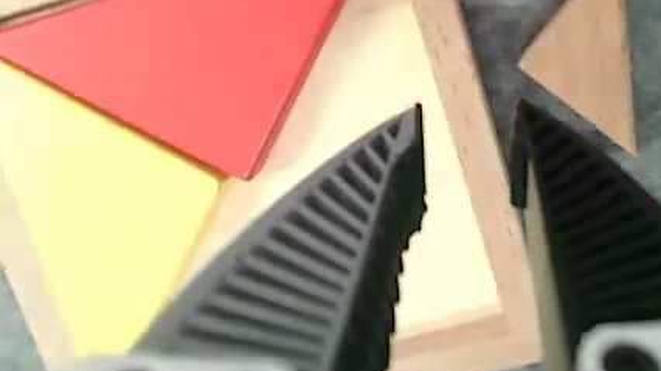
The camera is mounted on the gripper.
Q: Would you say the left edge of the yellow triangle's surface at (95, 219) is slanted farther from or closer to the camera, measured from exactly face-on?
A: Farther.
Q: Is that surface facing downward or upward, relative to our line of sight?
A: Down.
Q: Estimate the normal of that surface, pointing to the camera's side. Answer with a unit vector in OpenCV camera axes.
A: (-0.25, 0.36, -0.90)
